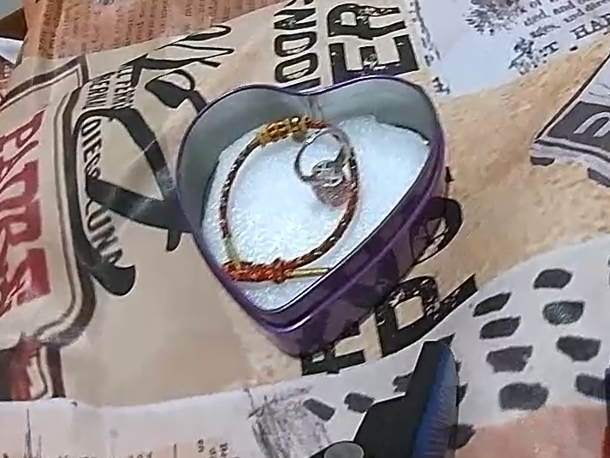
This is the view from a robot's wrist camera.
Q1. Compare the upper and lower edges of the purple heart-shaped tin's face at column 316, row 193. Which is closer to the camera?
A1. lower

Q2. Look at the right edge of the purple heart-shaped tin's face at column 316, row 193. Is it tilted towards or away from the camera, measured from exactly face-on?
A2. towards

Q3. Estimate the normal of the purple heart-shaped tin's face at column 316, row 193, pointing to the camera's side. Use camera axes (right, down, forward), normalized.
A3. x=-0.29, y=-0.48, z=-0.83

